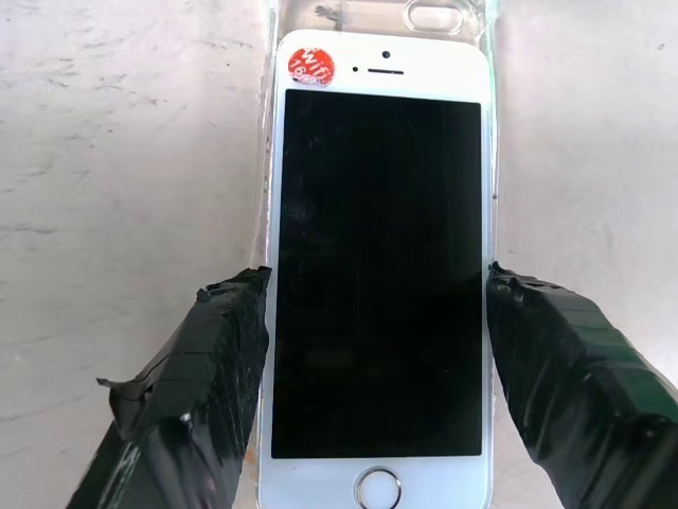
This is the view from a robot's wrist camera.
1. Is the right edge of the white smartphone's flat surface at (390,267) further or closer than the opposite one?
Further.
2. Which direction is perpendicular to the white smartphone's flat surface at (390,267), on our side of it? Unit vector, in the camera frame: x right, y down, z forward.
x=0.10, y=-0.10, z=-0.99
